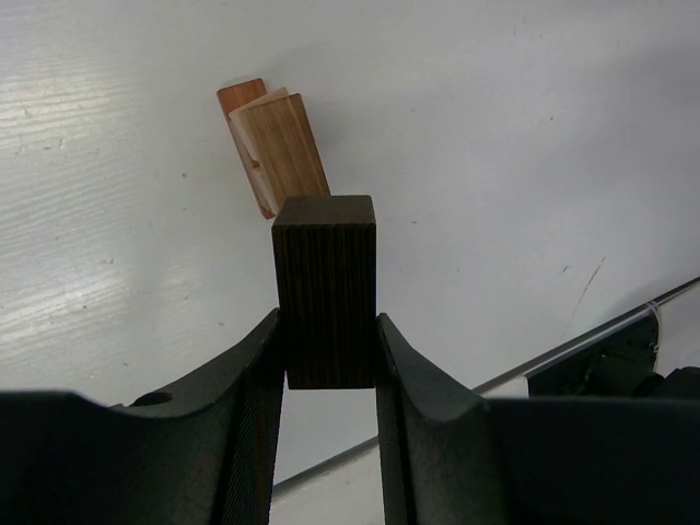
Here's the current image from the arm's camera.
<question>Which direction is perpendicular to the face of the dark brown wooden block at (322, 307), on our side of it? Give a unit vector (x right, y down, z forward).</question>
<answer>x=0.08, y=0.39, z=-0.92</answer>
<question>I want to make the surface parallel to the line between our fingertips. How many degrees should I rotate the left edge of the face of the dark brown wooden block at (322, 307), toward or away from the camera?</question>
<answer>Turn it away from the camera by 5 degrees.</answer>
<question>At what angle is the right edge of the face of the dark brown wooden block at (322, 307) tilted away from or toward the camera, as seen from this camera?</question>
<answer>Away by 1 degree.</answer>
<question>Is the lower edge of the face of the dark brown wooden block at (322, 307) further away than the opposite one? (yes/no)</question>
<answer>Yes.</answer>
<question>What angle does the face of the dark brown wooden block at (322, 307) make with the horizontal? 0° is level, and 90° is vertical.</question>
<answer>18 degrees.</answer>
